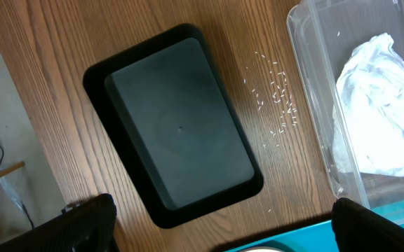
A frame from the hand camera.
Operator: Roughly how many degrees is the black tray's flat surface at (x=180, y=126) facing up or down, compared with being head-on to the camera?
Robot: 9° down.
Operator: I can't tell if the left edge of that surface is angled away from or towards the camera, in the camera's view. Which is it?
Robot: Away.
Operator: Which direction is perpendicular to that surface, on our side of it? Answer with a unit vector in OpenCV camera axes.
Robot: (-0.11, 0.15, -0.98)
